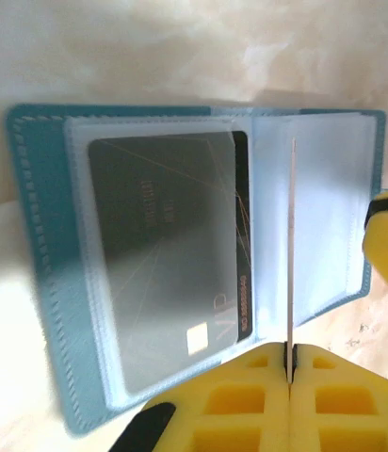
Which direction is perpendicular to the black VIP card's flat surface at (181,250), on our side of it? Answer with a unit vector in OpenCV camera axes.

[0.49, 0.23, -0.84]

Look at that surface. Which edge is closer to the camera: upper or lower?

upper

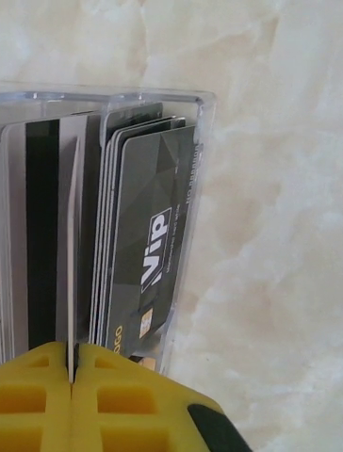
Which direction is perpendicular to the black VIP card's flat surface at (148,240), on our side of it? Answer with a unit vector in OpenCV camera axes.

[0.89, 0.27, -0.37]

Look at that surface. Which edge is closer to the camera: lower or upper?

upper

